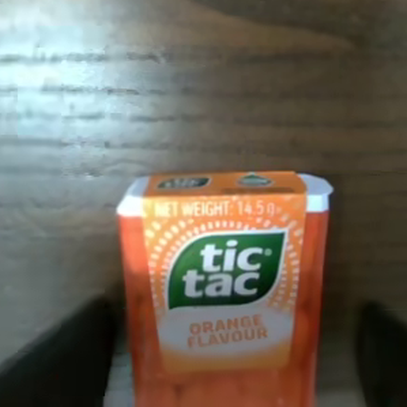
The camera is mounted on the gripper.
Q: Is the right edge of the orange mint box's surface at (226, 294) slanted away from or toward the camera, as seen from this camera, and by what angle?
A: Away by 5°
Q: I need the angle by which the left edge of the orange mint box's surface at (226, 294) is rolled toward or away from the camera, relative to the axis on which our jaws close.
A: Toward by 8°
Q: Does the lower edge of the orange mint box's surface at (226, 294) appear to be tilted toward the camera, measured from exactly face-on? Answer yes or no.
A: No
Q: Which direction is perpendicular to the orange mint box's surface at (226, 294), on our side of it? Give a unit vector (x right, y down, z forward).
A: [0.03, 0.27, -0.96]
